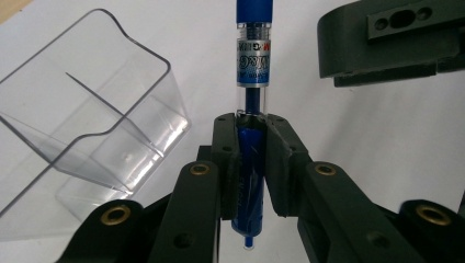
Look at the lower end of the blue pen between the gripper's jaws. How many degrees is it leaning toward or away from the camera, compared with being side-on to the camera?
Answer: Away by 11°.
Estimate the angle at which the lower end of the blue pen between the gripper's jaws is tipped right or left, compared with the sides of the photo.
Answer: Left by 1°.
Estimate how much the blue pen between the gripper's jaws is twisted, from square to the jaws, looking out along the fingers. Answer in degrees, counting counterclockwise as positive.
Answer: 0
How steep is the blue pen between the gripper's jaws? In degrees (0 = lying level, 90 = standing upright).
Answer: 31°.
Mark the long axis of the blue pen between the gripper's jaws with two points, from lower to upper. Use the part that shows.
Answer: (249, 249) and (255, 0)
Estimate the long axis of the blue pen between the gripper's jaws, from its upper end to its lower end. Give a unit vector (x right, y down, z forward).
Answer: x=-0.01, y=0.99, z=0.17
